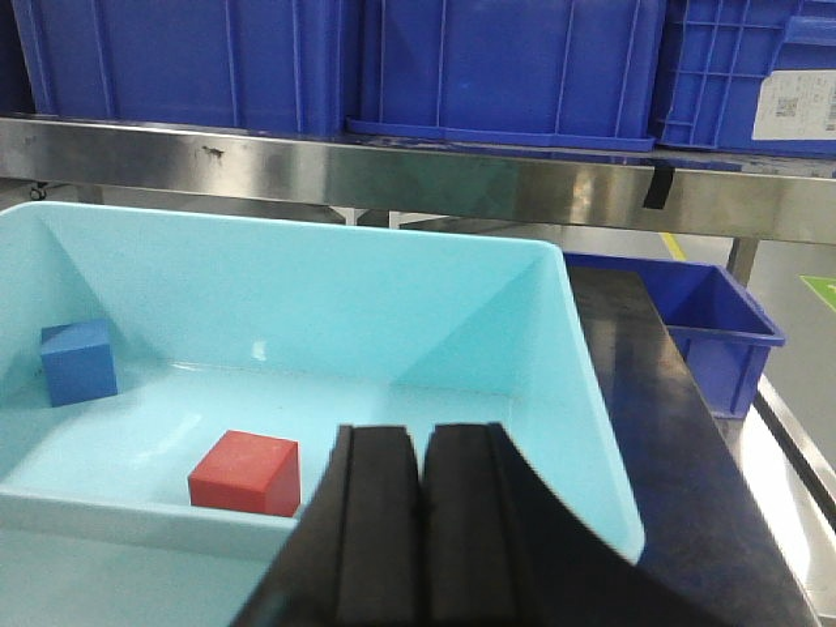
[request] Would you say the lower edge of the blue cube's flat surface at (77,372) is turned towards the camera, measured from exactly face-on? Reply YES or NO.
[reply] NO
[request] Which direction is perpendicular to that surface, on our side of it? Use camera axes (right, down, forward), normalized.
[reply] [0.45, 0.50, -0.74]
